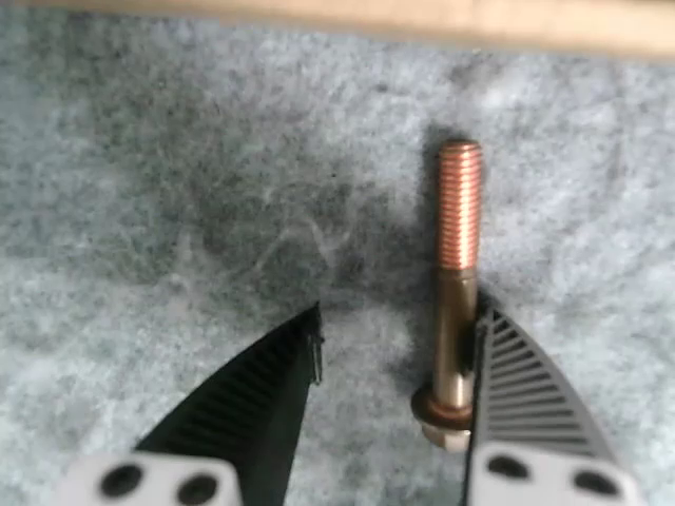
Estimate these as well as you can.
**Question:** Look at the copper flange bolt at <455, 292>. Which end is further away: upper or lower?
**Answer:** Lower

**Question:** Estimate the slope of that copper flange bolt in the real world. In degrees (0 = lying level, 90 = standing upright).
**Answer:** 3°

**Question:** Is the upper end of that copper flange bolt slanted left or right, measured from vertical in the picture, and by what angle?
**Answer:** 4° right

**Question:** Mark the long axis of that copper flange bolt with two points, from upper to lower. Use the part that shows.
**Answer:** <464, 141> and <445, 449>

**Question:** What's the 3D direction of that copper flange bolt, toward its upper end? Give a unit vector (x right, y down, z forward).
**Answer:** [-0.02, -0.95, -0.31]

